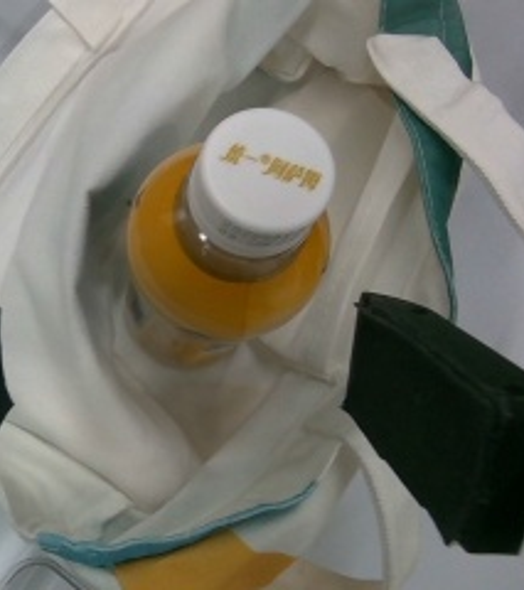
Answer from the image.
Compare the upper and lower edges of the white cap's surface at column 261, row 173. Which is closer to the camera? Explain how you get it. Normal (right, down, forward): [0.26, -0.19, -0.95]
Result: The lower edge.
